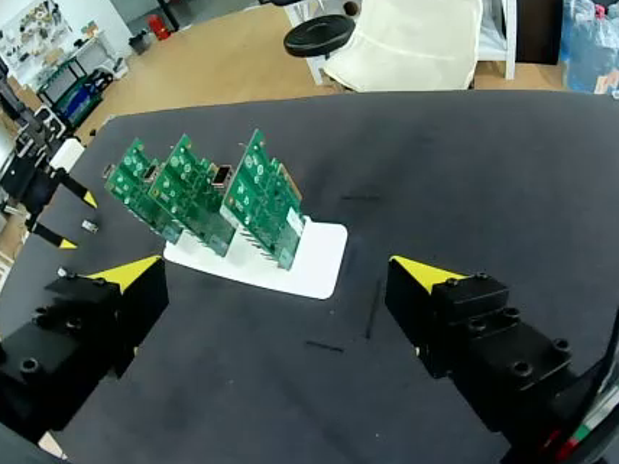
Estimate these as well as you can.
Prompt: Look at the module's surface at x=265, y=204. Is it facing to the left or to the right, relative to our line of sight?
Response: right

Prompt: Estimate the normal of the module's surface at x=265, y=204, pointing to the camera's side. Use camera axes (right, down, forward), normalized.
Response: [0.91, 0.15, -0.39]

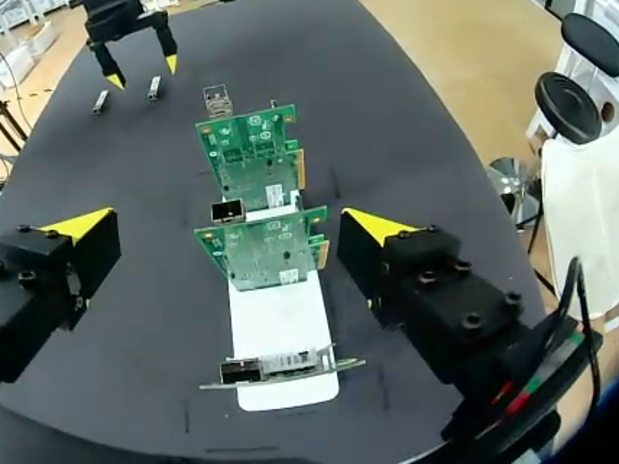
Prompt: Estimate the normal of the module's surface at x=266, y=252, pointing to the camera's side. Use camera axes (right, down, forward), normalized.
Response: [0.22, 0.89, -0.40]

